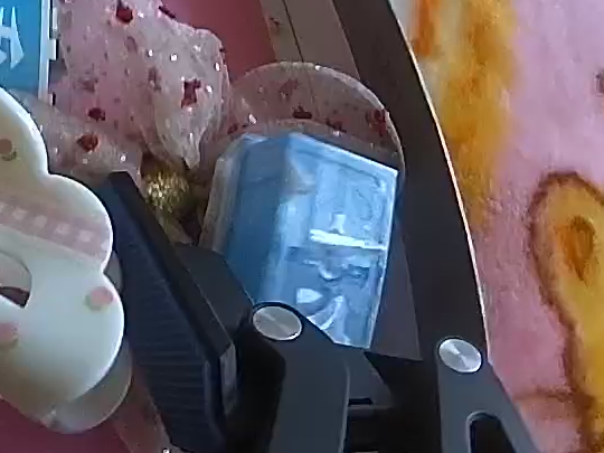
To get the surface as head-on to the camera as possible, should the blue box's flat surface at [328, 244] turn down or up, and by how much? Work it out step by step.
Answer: Normal (right, down, forward): x=0.58, y=-0.12, z=-0.81
Result: turn it down by 7 degrees
